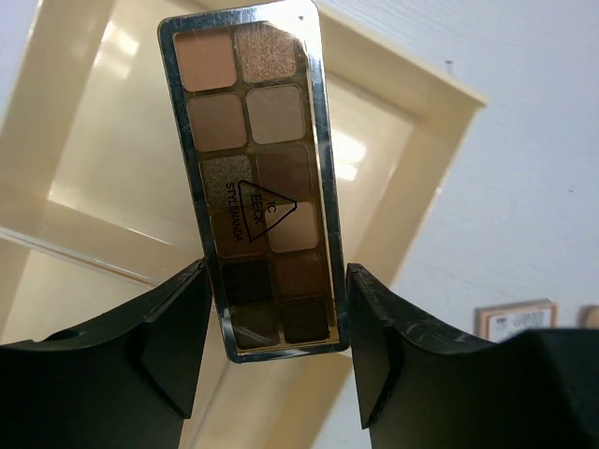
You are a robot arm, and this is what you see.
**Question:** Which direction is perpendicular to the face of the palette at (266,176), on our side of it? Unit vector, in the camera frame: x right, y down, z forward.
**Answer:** (0.05, 0.31, -0.95)

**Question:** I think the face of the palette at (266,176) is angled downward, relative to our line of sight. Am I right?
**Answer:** Yep.

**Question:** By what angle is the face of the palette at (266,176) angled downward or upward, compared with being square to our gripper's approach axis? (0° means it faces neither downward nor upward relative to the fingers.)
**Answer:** Upward by 32°.

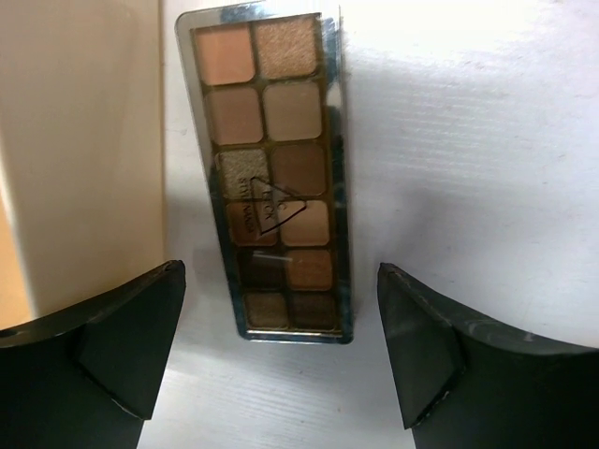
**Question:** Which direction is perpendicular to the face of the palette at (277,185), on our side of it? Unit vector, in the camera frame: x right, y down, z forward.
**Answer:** (-0.18, 0.41, -0.89)

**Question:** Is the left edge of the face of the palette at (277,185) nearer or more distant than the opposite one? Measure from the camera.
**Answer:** More distant.

